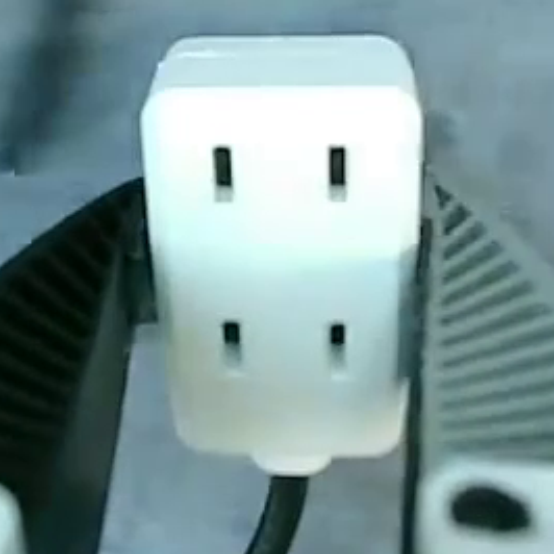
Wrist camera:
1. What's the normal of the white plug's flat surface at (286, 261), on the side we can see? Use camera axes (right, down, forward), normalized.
[-0.05, 0.57, -0.82]
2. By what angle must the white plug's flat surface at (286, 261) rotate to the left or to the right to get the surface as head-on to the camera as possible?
turn it 3° to the right
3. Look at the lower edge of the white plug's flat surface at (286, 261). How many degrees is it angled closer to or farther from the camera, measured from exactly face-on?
34° farther from the camera
